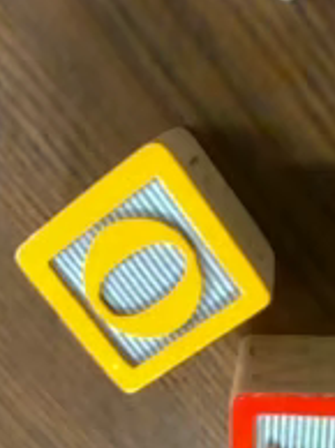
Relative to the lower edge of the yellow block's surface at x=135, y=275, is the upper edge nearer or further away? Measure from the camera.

Nearer

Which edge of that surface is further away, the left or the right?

Left

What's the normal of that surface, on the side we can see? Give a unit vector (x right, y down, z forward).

(-0.12, 0.19, -0.98)

